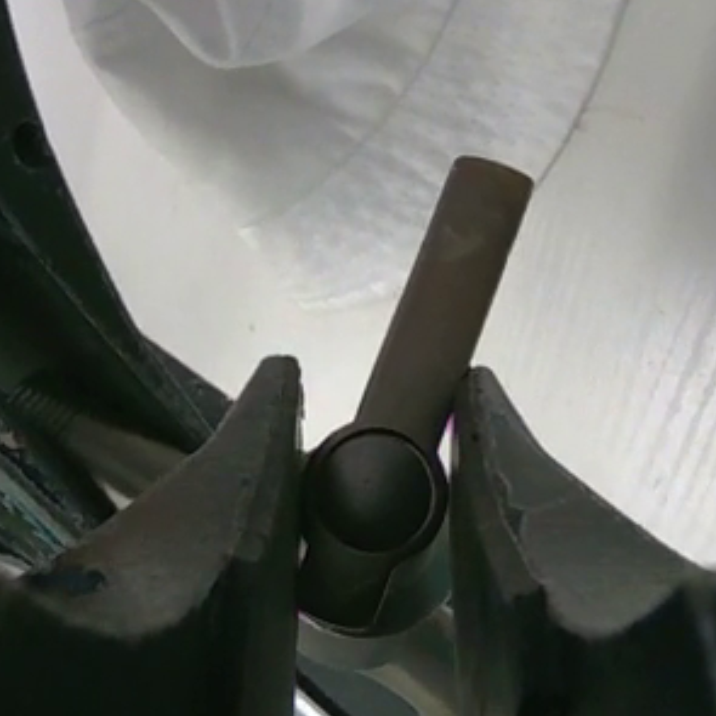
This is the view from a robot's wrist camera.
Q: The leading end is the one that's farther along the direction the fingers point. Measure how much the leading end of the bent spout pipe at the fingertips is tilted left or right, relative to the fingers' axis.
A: 18 degrees right
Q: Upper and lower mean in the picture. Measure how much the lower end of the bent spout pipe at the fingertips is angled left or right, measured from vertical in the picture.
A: 19 degrees left
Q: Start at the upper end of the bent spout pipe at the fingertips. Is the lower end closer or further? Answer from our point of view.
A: Closer
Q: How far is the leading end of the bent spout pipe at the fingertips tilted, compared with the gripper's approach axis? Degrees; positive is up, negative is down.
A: 7
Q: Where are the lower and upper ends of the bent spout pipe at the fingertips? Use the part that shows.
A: 333,629 and 491,161
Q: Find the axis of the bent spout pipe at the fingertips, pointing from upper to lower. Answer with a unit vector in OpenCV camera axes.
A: (-0.32, 0.85, -0.42)
